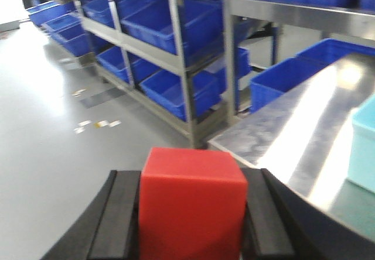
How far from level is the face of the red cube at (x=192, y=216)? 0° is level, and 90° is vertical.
77°

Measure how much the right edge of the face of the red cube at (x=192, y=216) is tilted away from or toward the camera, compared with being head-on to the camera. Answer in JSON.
{"direction": "away", "degrees": 2}

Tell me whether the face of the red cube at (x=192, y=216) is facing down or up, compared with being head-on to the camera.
down

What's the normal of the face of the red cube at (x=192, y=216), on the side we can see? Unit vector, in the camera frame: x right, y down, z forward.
(0.02, 0.38, -0.92)

